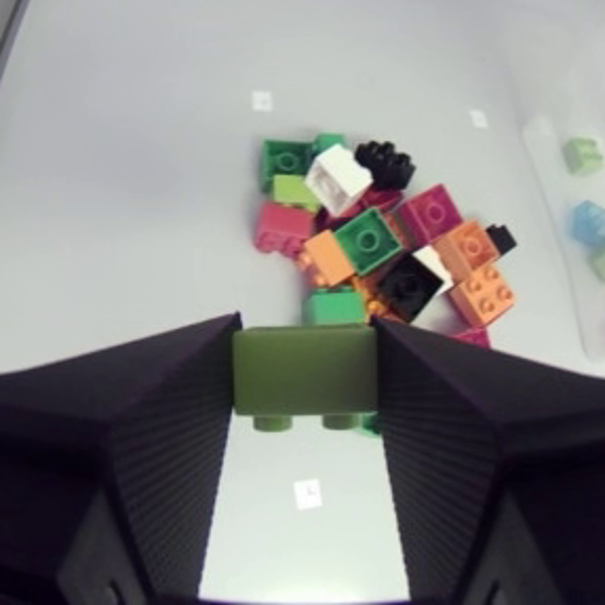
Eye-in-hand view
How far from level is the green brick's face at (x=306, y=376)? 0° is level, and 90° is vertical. 28 degrees
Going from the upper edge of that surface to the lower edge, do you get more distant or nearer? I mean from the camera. more distant
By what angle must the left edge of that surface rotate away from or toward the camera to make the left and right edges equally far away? turn it 5 degrees toward the camera
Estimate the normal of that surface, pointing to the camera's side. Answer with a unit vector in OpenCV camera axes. x=-0.09, y=0.14, z=-0.99
